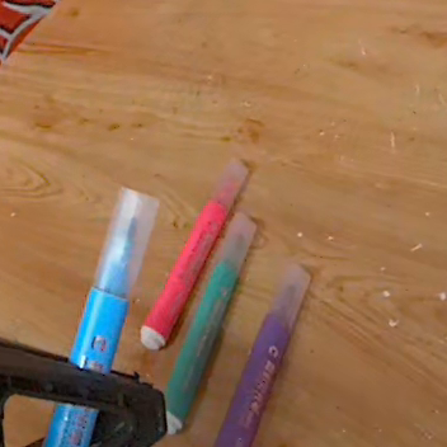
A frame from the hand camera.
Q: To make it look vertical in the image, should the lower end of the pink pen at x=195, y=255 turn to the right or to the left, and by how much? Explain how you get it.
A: Ends: lower x=147, y=349; upper x=242, y=161
Result: turn it 27 degrees to the right
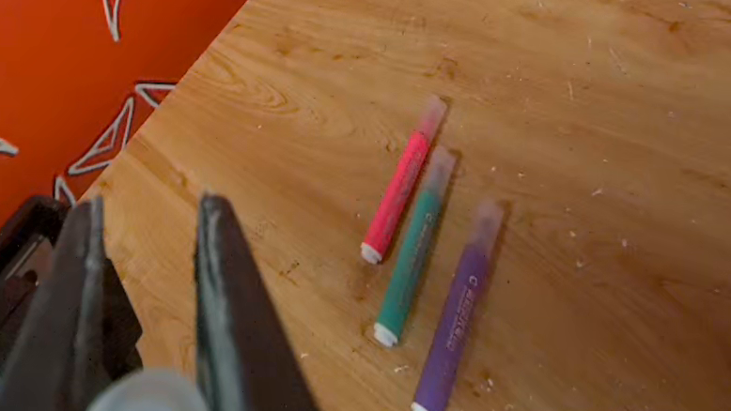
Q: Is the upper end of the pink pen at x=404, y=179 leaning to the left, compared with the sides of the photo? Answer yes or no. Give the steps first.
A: Ends: upper x=440, y=100; lower x=367, y=263
Result: no
